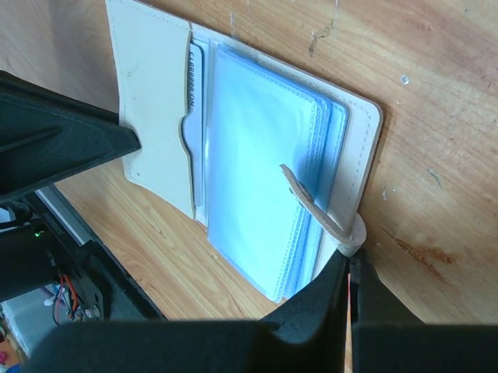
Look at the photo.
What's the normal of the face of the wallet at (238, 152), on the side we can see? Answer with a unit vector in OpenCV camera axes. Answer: (-0.77, 0.26, -0.59)
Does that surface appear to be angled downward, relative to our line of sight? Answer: yep
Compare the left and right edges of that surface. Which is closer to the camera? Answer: the right edge
